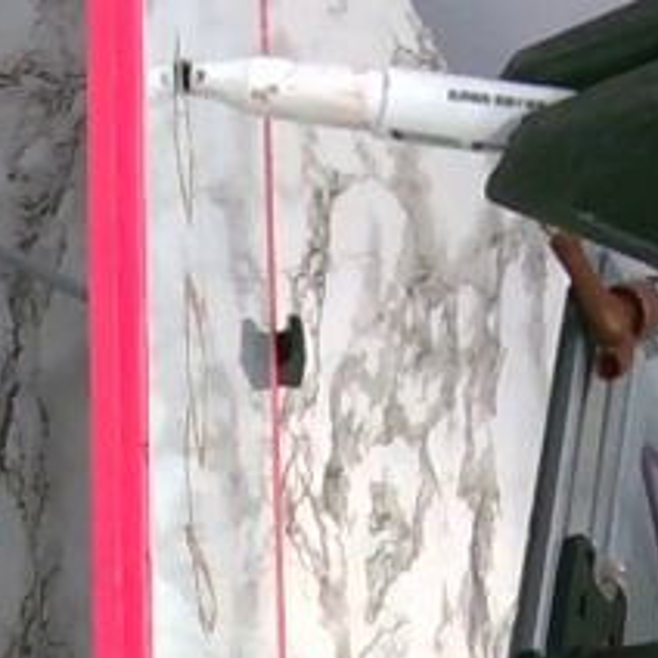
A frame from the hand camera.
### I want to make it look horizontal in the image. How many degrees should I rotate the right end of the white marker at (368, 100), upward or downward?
Turn it up by 7 degrees.

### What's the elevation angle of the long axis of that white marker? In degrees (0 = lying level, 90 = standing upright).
43 degrees.

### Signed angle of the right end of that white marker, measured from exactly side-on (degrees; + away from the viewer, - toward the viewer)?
10

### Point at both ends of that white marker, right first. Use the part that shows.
(563, 123) and (177, 78)

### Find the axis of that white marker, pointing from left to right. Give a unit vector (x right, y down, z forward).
[0.98, 0.11, 0.16]

